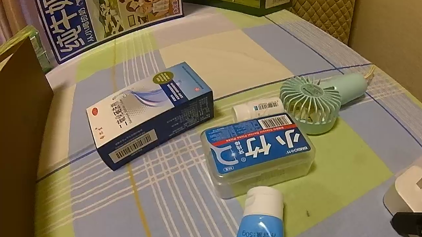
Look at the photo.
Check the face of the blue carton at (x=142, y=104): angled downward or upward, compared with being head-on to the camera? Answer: Up.
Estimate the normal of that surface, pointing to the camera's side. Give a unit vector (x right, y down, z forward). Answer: x=-0.05, y=-0.68, z=-0.73
